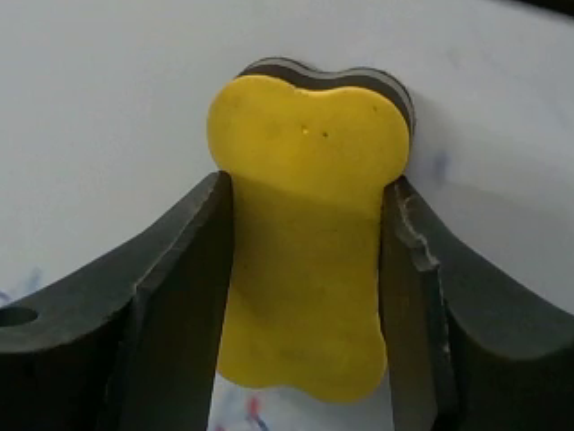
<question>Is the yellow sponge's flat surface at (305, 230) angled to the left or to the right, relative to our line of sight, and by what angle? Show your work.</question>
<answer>Normal (right, down, forward): [-0.20, 0.42, -0.89]
Result: 11 deg left.</answer>
